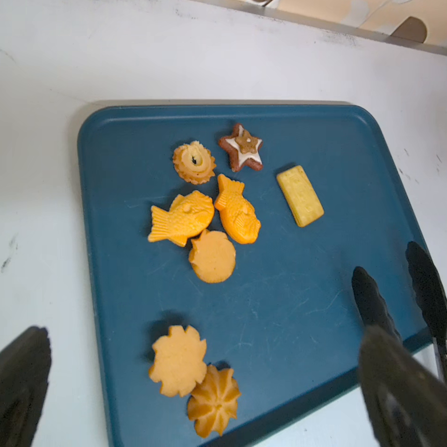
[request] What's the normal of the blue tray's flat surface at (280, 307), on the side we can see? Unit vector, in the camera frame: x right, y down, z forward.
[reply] (0.42, -0.20, -0.88)
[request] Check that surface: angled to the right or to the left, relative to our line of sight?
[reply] Right
